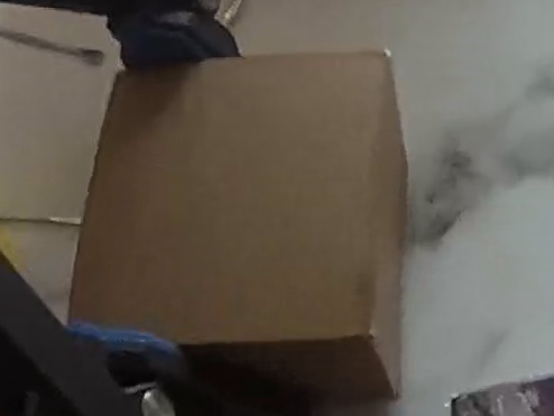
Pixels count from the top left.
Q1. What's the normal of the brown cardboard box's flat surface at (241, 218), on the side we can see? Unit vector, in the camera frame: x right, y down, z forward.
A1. x=-0.23, y=-0.45, z=-0.86

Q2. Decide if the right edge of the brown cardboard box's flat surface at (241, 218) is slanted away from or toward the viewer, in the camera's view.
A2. toward

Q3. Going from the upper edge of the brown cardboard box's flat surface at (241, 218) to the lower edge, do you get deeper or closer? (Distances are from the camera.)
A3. closer

